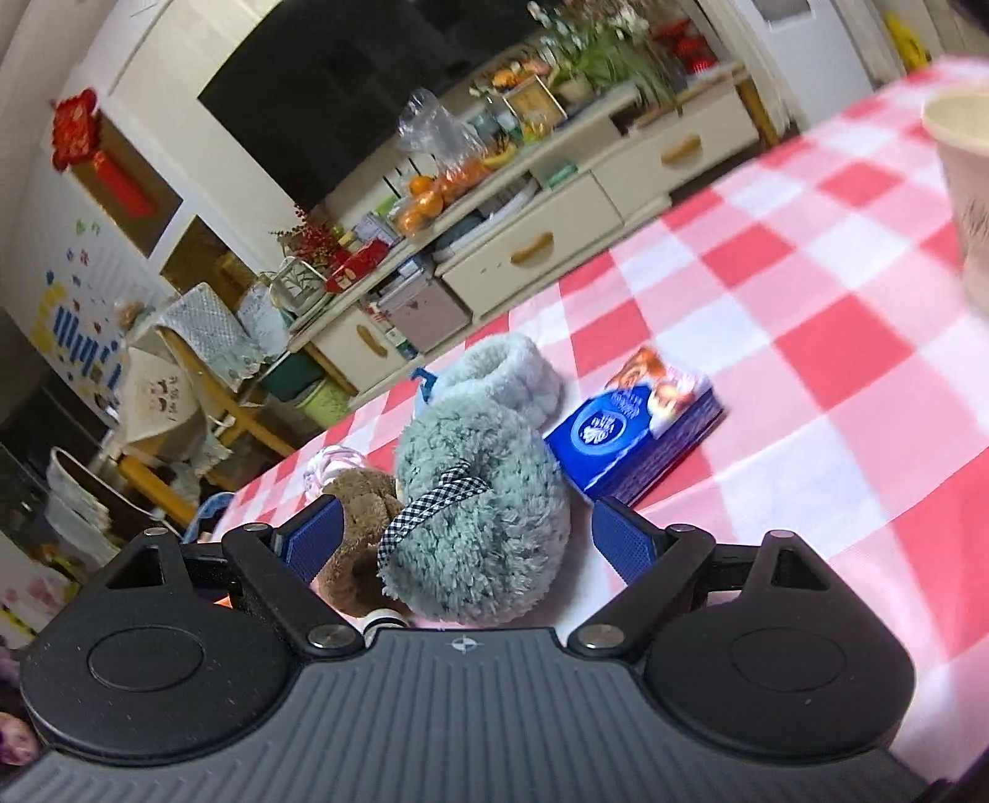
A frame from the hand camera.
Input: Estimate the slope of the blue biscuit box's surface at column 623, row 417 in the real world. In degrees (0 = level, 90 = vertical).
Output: 7°
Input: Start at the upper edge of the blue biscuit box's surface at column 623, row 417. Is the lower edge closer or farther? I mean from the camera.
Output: closer
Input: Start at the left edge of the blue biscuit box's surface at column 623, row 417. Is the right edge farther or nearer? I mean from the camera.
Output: nearer
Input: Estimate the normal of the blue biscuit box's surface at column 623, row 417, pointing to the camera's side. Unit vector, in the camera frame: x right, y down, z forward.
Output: (-0.51, -0.65, -0.56)
